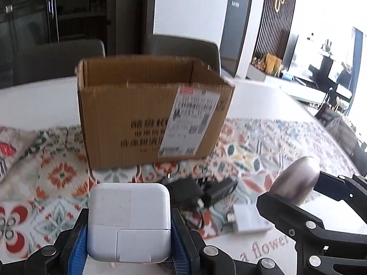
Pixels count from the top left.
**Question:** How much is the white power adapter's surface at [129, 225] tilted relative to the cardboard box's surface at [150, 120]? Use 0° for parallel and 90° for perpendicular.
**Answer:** 74 deg.

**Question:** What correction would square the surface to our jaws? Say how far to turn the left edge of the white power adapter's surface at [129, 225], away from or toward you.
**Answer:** Turn it 2 deg toward me.

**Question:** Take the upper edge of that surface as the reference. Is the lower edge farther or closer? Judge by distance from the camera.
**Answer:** Closer.

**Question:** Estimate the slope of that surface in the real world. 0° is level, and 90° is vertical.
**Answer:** 15 deg.

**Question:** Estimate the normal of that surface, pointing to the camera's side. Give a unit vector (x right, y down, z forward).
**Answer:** (0.21, -0.57, -0.80)

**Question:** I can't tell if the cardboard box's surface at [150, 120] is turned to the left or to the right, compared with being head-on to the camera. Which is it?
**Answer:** Right.

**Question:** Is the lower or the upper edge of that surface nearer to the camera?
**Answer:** Upper.

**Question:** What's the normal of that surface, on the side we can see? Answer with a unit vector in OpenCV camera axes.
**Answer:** (0.34, 0.62, -0.70)

